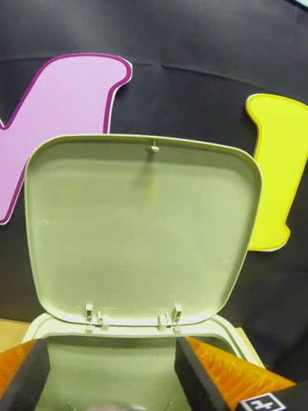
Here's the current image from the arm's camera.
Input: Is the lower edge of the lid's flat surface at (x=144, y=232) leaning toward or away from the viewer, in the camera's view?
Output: Away
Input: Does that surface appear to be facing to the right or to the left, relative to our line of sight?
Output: Right
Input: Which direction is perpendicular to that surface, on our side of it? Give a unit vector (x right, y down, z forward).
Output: x=0.17, y=0.24, z=-0.96
